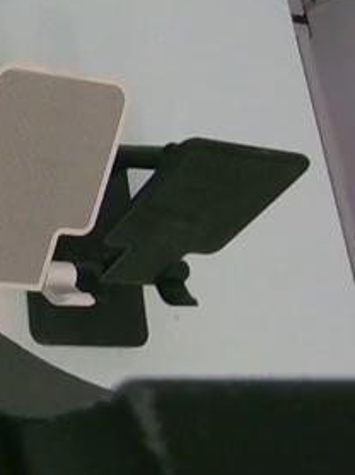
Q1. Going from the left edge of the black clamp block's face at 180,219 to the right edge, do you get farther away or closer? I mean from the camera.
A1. Farther away

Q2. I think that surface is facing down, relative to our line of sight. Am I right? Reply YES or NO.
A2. YES

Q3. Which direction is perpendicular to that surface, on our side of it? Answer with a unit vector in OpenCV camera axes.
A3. (0.33, 0.77, -0.55)

